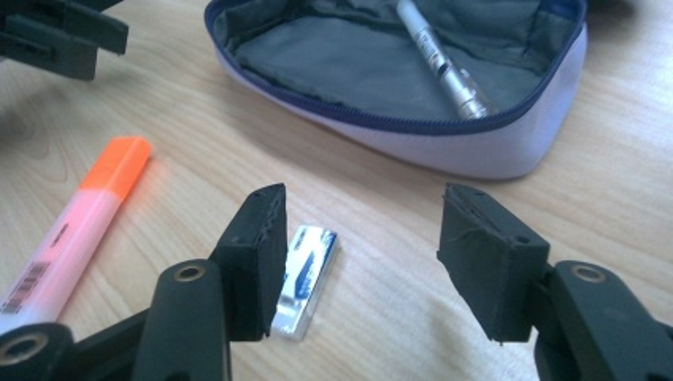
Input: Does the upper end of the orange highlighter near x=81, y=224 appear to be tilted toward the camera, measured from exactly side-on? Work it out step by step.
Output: Ends: upper x=136, y=135; lower x=11, y=336
Axis, lower to upper (right, down, forward): x=0.10, y=-0.80, z=0.59
Result: no
